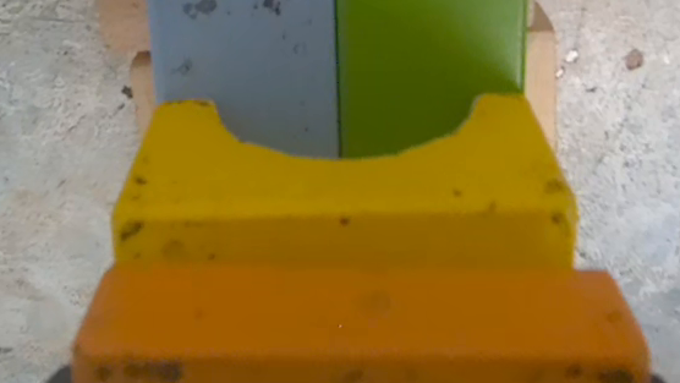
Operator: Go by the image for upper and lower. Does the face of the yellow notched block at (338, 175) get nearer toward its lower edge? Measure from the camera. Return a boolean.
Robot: True
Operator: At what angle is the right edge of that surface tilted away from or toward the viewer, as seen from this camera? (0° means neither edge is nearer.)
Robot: Toward by 2 degrees.
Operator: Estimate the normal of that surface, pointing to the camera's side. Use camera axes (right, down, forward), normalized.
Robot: (-0.01, -0.84, -0.55)
